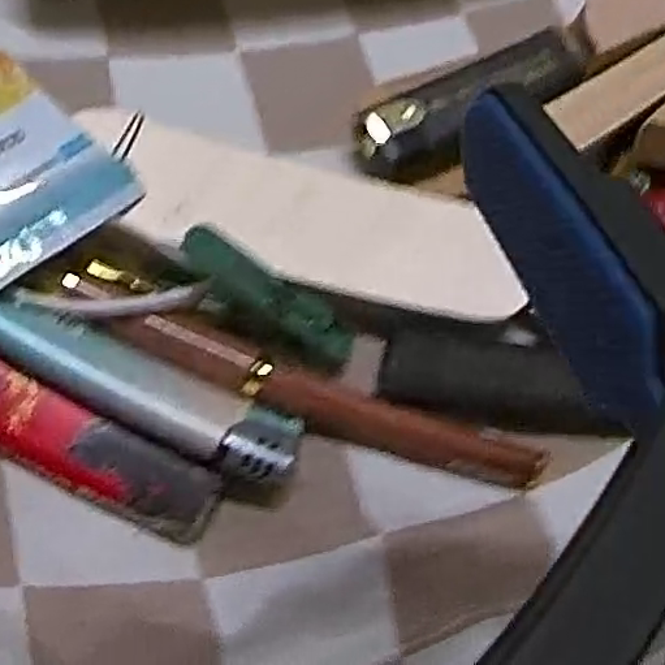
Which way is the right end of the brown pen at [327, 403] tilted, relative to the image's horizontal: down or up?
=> Down
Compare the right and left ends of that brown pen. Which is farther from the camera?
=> Right
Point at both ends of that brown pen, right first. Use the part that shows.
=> [543, 473] and [117, 310]
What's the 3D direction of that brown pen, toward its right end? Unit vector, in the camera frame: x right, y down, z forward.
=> (0.91, 0.41, 0.13)
